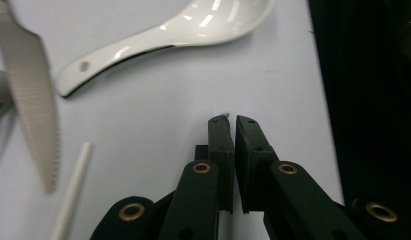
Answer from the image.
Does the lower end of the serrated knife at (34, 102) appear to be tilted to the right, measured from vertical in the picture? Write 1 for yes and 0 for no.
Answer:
1
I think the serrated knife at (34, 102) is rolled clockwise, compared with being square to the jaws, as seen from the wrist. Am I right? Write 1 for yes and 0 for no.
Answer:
0
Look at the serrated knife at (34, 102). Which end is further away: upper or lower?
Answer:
The upper end
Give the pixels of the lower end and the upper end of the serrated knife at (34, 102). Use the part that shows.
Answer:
(53, 190) and (12, 1)
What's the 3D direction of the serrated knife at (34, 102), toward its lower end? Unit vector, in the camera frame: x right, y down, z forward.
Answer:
x=0.41, y=0.86, z=-0.30
